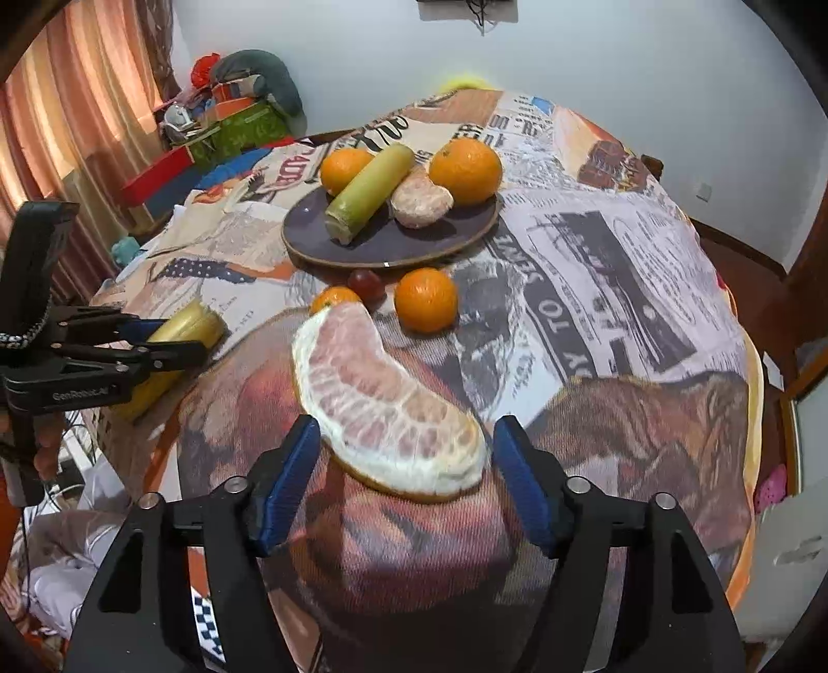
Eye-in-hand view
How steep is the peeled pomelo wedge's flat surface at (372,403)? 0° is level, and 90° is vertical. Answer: 6 degrees
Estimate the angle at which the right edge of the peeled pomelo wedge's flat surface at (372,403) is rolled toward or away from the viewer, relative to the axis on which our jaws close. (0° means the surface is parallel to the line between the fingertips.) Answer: 4 degrees toward the viewer
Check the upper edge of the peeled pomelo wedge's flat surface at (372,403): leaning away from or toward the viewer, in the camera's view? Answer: Away from the viewer
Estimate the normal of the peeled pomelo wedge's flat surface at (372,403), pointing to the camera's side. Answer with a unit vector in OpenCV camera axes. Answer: x=-0.05, y=-0.60, z=-0.80
